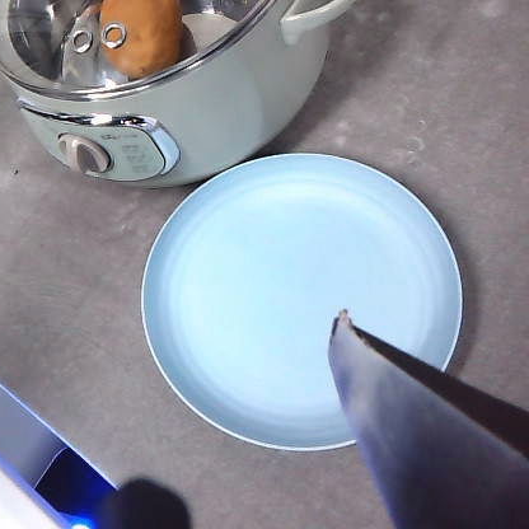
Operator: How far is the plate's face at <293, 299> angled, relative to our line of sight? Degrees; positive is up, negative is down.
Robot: 17
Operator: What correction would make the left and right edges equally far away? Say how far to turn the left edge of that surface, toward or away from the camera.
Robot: turn it 5 degrees toward the camera
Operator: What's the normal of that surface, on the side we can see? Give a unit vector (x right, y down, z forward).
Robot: x=-0.13, y=-0.34, z=-0.93
